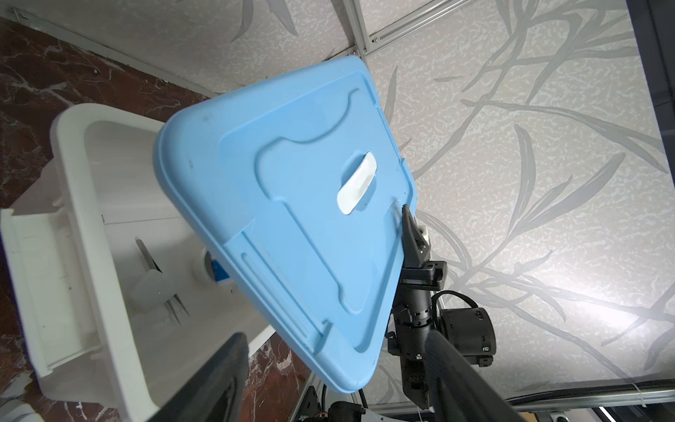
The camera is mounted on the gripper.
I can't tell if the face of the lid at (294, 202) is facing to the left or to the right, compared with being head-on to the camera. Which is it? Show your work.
Normal (right, down, forward): x=0.79, y=-0.20, z=-0.59
Result: to the right
